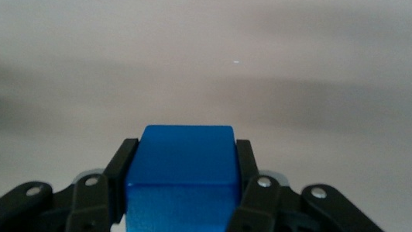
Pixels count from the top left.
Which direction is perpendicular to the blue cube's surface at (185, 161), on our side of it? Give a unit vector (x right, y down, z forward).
[-0.01, -0.84, -0.54]
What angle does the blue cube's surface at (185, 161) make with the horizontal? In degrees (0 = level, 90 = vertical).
85 deg
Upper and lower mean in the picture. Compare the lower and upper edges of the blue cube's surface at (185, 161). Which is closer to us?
lower
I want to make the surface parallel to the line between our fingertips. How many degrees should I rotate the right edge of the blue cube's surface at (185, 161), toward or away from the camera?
0 deg
